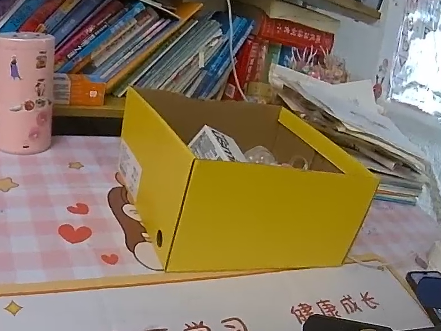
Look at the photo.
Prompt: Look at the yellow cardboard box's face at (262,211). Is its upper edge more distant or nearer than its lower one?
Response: nearer

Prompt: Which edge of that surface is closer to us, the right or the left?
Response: left

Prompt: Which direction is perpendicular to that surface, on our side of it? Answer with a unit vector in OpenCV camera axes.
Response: [0.41, 0.45, -0.79]

